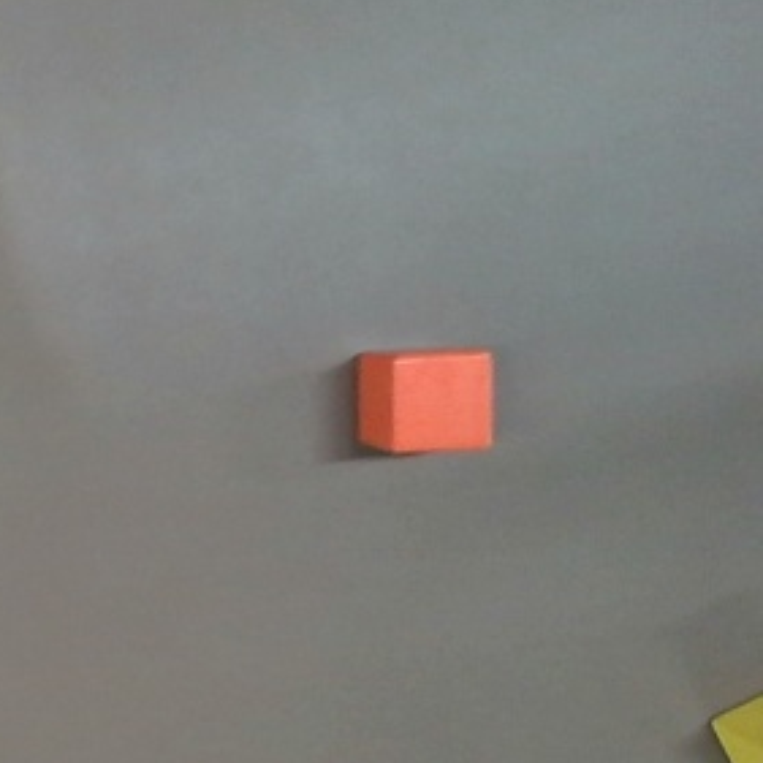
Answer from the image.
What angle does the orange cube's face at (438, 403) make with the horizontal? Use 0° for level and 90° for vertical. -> 4°
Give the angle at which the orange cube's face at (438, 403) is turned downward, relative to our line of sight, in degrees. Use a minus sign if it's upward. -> 2
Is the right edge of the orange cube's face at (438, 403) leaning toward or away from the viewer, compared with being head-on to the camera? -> Away
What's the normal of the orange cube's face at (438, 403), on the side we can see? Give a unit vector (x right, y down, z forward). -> [0.35, 0.01, -0.94]
